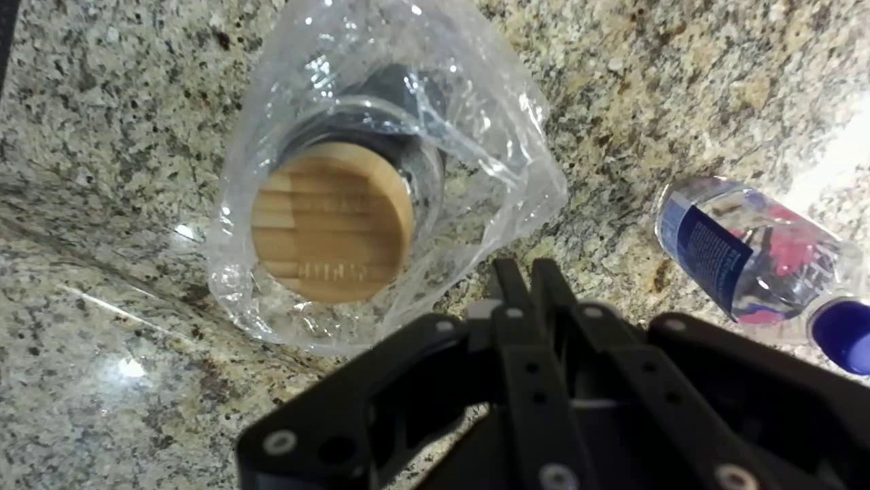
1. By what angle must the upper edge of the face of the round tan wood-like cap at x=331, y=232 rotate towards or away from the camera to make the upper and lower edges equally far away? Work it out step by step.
Normal (right, down, forward): (-0.01, 0.38, -0.92)
Result: Turn it 22 degrees away from the camera
